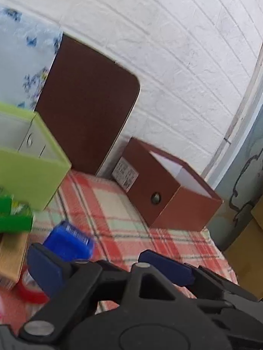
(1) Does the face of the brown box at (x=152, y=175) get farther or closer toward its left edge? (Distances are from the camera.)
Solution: farther
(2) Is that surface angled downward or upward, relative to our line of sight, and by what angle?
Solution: 10 degrees up
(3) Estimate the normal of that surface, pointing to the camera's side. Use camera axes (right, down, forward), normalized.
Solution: (-0.62, -0.15, -0.77)
